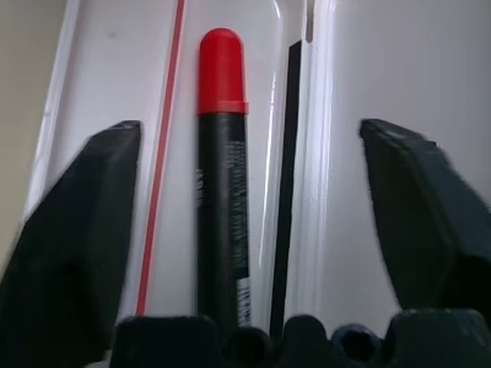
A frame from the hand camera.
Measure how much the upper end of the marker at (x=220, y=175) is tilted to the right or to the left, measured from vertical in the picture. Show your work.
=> Ends: upper (x=218, y=28); lower (x=223, y=333)
Result: left by 1°
